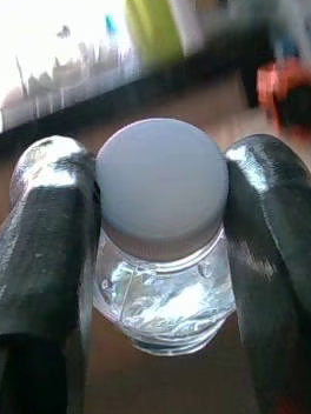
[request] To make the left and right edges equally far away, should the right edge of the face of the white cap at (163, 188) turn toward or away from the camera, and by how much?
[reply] turn it 3° away from the camera
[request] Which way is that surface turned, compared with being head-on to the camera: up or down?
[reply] up
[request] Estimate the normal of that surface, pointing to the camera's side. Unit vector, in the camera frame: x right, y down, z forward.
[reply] [-0.05, -0.41, -0.91]
